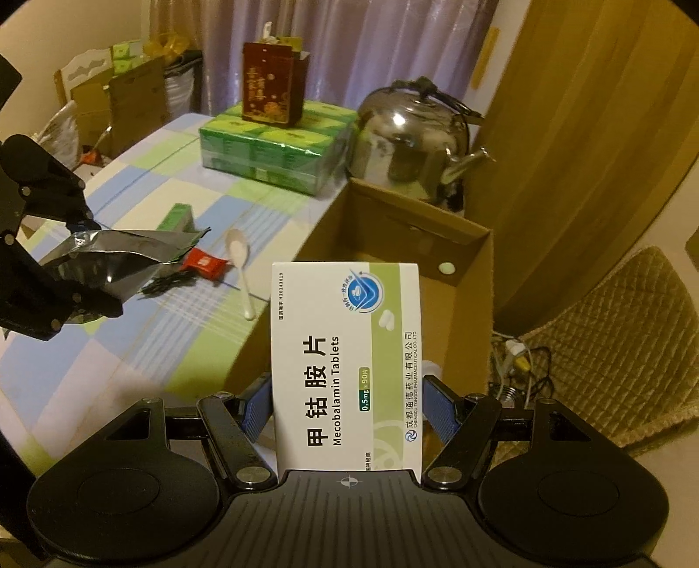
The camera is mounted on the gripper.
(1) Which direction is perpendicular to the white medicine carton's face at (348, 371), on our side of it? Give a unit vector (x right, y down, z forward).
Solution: [0.14, -0.19, -0.97]
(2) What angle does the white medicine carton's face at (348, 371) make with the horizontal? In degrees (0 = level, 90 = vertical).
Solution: 27°
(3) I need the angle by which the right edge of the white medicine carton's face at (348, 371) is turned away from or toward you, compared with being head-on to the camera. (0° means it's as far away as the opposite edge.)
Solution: Away from me by 8°
